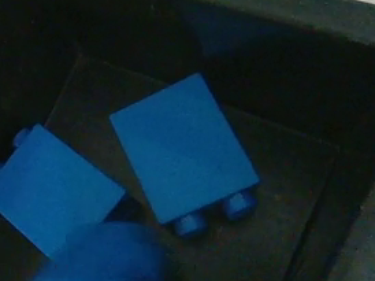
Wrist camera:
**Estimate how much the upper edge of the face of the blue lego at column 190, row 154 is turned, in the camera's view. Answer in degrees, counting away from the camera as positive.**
12

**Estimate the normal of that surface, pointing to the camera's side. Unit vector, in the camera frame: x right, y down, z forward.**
[-0.08, -0.23, -0.97]

